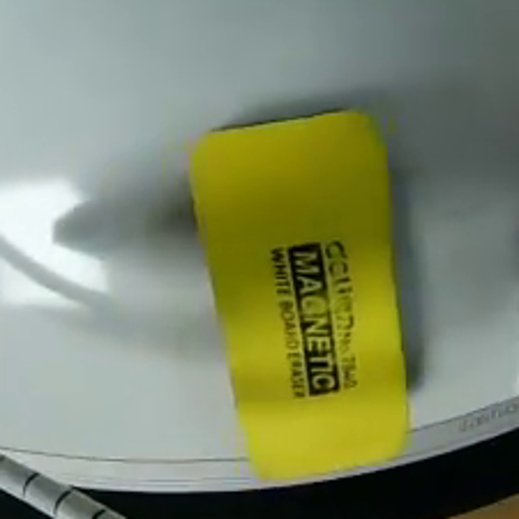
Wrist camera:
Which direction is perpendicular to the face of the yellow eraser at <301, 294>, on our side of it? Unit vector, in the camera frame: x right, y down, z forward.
x=-0.03, y=0.25, z=-0.97
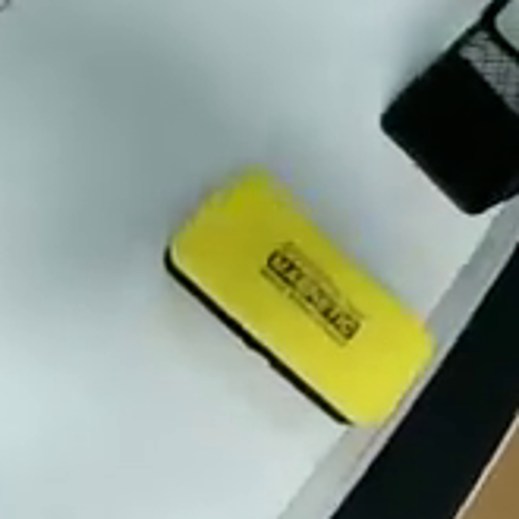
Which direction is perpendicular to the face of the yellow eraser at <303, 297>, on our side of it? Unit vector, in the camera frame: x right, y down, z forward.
x=0.27, y=-0.23, z=-0.93
